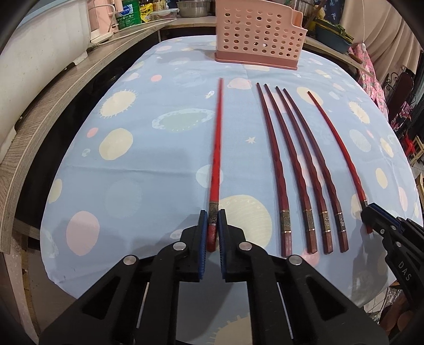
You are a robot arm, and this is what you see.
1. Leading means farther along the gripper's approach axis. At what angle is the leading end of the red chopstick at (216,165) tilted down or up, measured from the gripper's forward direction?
45 degrees up
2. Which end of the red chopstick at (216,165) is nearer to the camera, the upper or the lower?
Lower
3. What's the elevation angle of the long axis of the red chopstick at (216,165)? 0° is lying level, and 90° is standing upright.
0 degrees
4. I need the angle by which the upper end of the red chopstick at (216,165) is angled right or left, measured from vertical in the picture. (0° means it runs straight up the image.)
3 degrees right
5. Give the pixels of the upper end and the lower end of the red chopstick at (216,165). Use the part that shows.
(221,78) and (210,251)
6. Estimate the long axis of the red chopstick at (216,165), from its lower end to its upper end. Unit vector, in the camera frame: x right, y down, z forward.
x=0.06, y=-0.87, z=0.49
